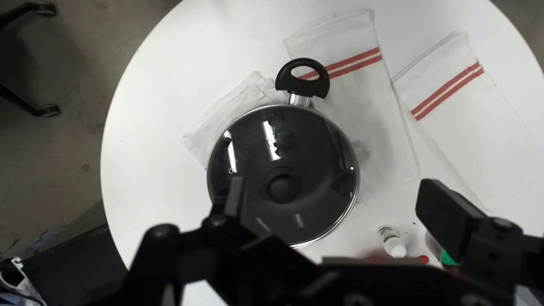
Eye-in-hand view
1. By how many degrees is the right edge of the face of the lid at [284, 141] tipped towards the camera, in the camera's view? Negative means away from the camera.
2
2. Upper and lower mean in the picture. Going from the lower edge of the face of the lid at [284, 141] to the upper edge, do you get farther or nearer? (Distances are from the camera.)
Nearer
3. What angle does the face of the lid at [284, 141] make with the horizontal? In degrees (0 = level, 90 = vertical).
3°
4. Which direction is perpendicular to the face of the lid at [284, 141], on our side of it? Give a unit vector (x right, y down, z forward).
x=-0.07, y=0.29, z=-0.95
